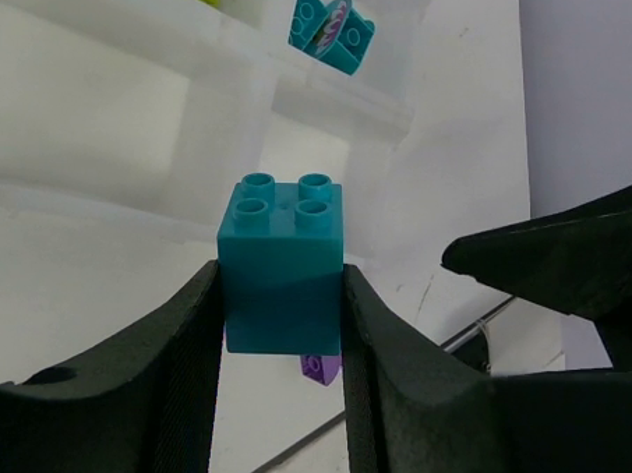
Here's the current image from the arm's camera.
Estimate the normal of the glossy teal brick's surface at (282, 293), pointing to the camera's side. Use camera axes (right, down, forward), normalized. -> x=0.00, y=0.53, z=-0.85
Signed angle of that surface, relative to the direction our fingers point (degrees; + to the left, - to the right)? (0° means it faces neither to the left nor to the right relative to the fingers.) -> 0
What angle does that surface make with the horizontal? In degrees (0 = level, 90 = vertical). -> 46°
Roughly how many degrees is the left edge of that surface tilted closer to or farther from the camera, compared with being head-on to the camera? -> 4° farther from the camera
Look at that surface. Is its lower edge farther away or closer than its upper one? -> farther away
